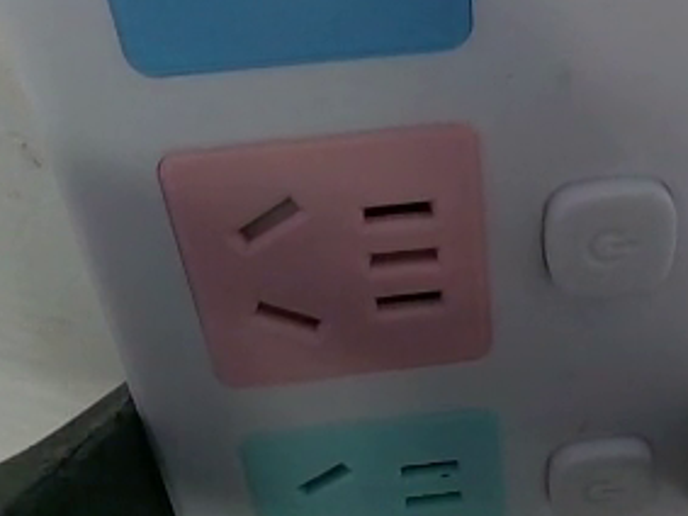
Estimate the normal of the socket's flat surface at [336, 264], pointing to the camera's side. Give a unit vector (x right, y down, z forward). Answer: x=-0.03, y=0.57, z=-0.82
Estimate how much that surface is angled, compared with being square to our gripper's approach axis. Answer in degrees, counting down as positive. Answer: -16
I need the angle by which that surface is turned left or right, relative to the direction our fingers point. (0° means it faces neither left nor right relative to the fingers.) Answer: right by 6°
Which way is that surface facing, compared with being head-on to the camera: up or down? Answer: down
